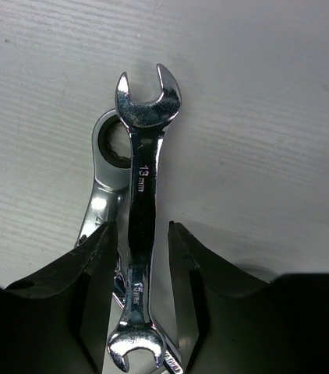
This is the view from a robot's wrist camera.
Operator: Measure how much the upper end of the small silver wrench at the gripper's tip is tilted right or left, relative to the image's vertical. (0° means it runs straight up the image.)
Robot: Right by 3 degrees
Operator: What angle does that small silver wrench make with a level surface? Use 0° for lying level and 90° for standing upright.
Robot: 3 degrees
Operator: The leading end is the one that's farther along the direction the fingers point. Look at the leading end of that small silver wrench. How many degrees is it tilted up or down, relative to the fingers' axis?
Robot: Up by 54 degrees
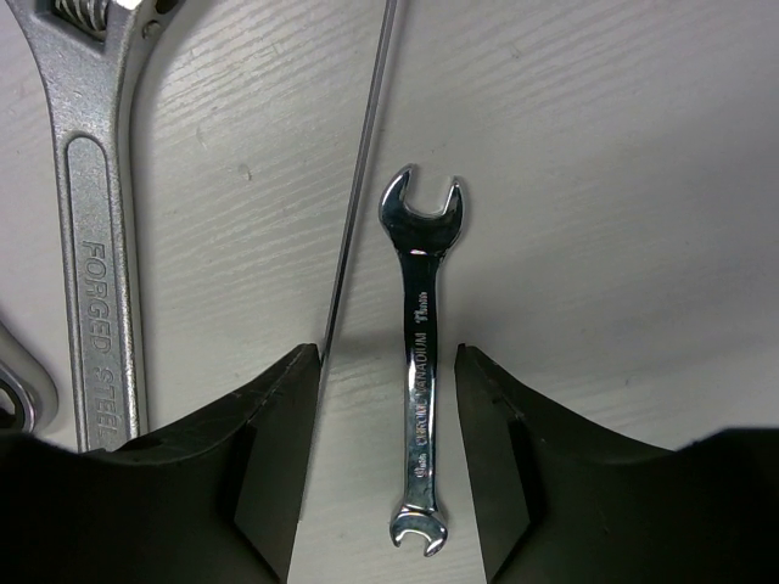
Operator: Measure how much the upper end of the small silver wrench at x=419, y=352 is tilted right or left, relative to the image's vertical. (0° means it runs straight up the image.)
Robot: 0 degrees
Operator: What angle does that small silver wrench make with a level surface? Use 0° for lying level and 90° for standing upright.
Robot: 0 degrees
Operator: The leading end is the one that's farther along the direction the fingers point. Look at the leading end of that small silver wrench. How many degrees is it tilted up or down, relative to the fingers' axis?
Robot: Up by 60 degrees
